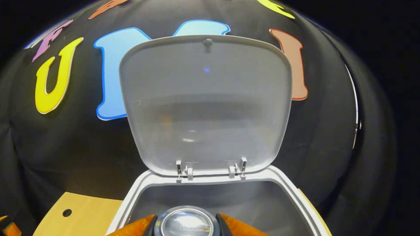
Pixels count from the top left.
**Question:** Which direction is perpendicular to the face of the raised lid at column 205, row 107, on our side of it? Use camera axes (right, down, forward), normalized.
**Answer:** x=0.08, y=0.30, z=-0.95

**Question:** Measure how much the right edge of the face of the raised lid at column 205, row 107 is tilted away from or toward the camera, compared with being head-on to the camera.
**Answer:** away by 4 deg

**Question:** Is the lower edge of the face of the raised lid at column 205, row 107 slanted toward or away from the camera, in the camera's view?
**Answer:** away

